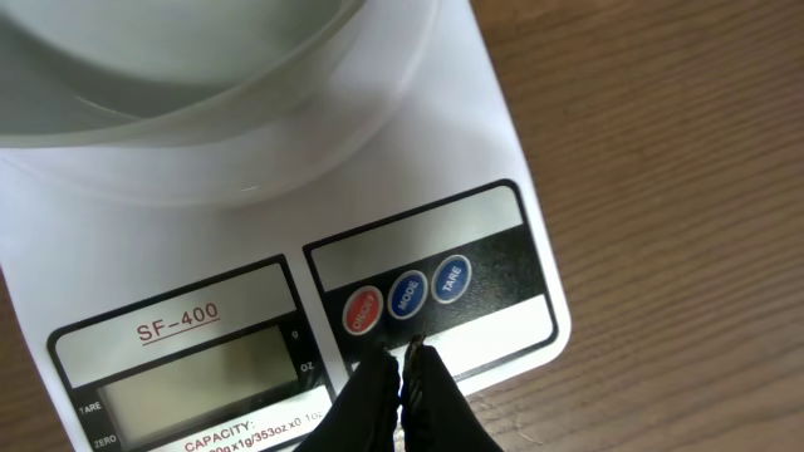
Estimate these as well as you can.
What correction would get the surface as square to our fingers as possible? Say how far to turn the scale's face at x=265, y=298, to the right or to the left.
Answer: turn it 9° left
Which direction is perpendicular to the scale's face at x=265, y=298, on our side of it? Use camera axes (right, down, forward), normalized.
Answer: [0.13, 0.05, -0.99]
